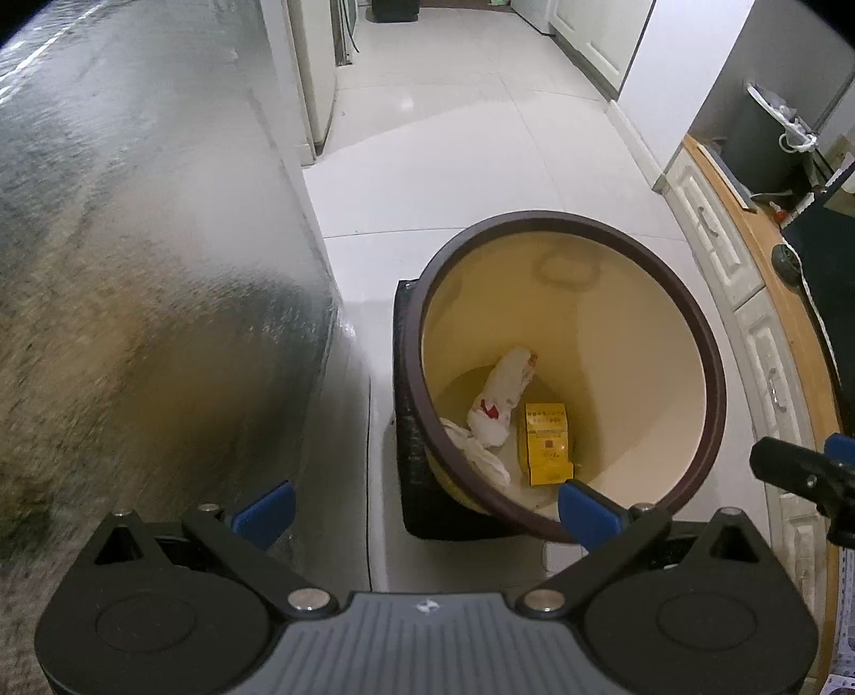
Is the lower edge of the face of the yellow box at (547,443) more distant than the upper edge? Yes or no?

No

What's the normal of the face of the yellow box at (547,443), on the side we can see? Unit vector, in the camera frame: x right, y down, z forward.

x=-0.02, y=-0.41, z=-0.91

